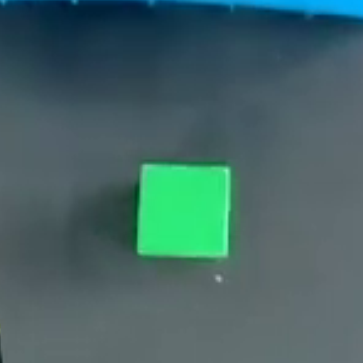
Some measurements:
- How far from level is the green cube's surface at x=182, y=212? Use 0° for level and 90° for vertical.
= 3°
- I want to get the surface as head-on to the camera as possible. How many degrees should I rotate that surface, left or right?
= Turn it 1° left
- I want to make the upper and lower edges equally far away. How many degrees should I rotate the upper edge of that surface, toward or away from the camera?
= Turn it 6° toward the camera
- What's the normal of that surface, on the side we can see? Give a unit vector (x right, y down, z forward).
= [0.01, -0.17, -0.99]
